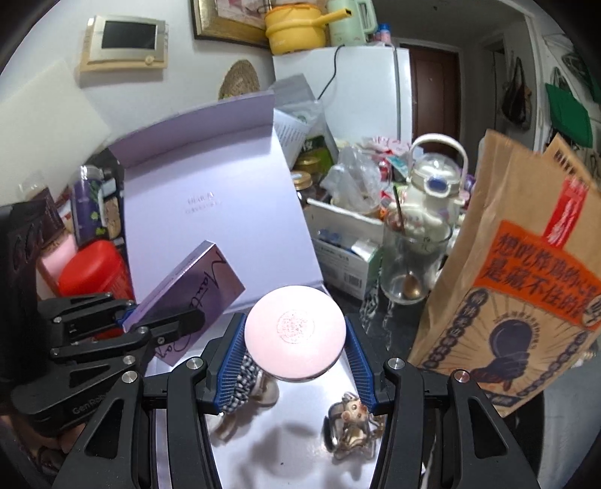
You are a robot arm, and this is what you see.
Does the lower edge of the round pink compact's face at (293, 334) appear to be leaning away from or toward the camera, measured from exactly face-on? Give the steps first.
Normal (right, down, forward): (-0.07, -0.65, -0.75)
Result: toward the camera
